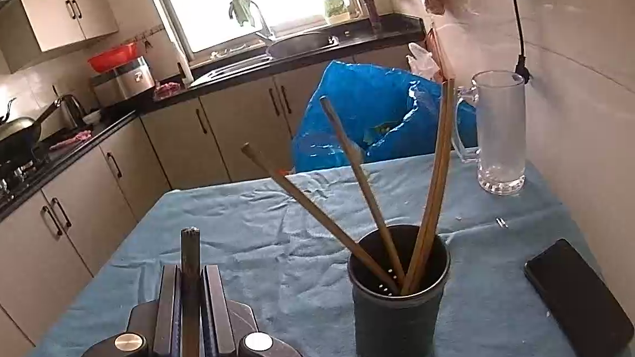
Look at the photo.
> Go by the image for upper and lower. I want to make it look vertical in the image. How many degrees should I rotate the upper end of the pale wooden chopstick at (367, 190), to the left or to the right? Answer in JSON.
{"turn": "right", "degrees": 23}
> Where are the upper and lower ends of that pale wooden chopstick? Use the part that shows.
(321, 96) and (403, 288)
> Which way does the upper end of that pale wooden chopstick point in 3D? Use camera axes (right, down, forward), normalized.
[-0.42, -0.90, 0.08]
